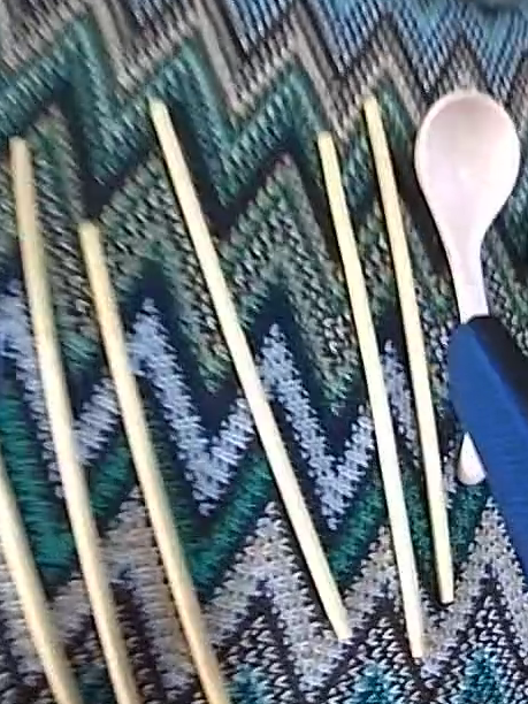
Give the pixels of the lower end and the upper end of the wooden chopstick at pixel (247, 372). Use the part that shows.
(346, 639) and (154, 98)
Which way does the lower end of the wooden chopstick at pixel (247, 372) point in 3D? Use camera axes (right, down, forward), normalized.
x=0.33, y=0.94, z=-0.06
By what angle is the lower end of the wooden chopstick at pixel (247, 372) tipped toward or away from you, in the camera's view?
3 degrees toward
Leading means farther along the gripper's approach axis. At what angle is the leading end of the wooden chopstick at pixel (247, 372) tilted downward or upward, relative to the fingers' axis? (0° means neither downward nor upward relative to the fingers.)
52 degrees up
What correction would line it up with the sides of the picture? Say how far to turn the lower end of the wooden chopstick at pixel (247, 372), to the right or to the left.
turn it 20 degrees left
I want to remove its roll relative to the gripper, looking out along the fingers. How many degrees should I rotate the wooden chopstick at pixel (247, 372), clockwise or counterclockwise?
turn it 23 degrees CW
